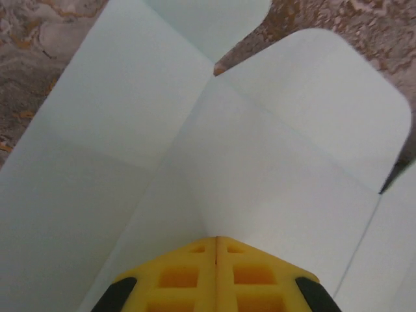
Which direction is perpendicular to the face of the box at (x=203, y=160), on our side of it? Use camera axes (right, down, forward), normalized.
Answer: [0.29, 0.07, -0.96]
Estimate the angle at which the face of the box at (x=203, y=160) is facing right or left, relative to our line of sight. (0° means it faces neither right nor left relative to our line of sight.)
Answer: 16° right
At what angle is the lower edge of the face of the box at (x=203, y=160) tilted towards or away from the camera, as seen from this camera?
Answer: 5° away
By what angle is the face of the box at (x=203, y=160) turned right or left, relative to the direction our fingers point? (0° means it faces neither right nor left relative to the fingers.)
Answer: 19° right
